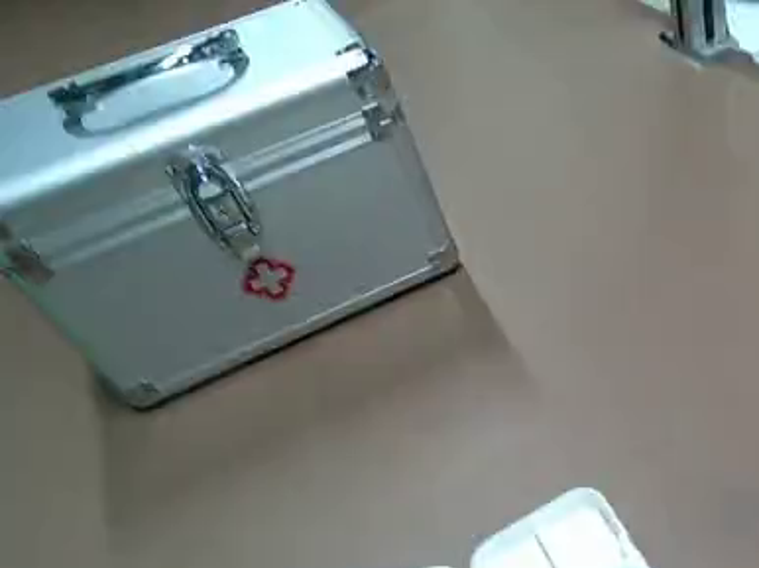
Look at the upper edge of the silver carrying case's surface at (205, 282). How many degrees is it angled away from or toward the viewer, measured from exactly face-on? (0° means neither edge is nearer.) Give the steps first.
Normal (right, down, forward): (0.24, 0.46, -0.86)
Result: toward by 27 degrees
